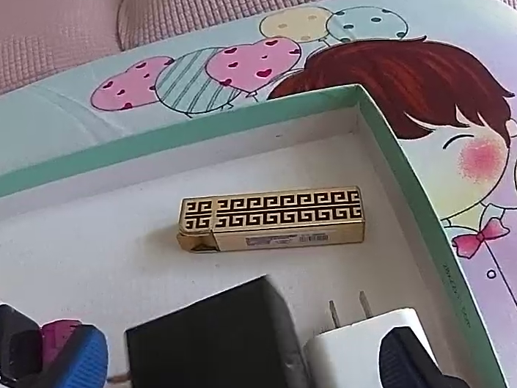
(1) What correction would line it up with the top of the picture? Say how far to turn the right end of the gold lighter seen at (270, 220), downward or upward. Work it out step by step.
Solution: Ends: right (364, 212); left (176, 228)
Result: turn it 5° downward
